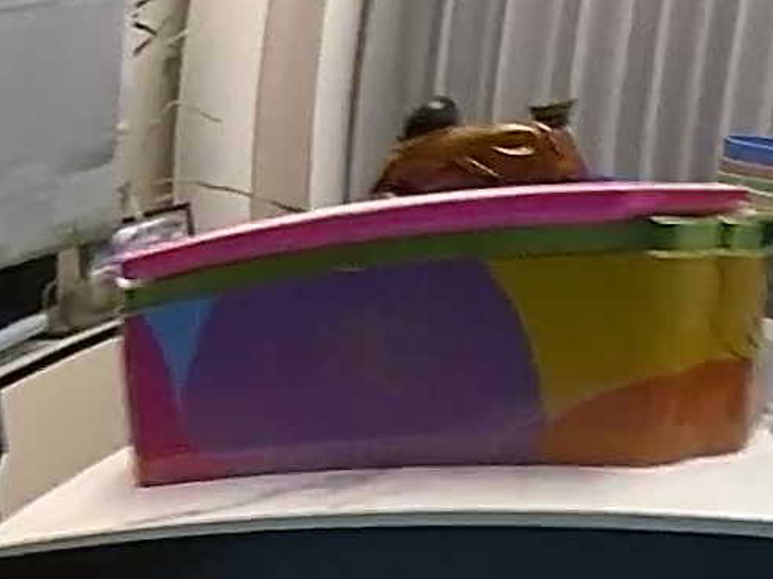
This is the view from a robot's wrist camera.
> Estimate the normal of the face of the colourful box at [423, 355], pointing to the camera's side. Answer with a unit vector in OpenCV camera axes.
(-0.48, 0.16, -0.86)
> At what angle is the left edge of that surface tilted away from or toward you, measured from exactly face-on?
27° away
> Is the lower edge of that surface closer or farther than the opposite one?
farther
